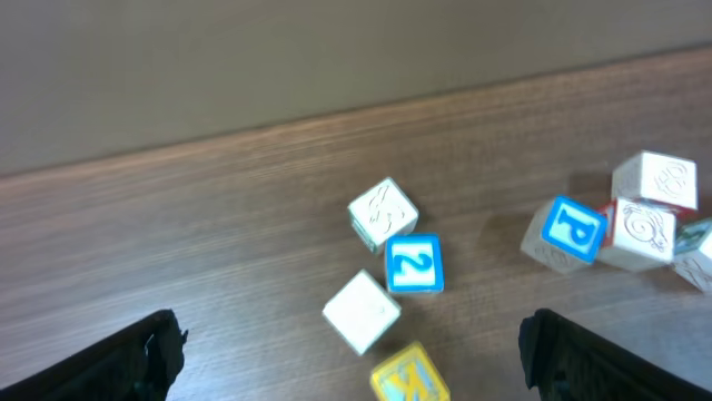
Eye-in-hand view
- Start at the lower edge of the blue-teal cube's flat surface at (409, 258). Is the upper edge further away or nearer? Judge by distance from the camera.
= Further away.
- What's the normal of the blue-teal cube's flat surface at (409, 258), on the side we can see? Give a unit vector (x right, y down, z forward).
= [-0.11, -0.33, -0.94]
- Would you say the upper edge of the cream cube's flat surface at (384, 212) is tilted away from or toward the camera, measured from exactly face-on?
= Away.
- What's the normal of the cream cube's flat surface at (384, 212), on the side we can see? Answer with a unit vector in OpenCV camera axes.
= [-0.06, -0.36, -0.93]
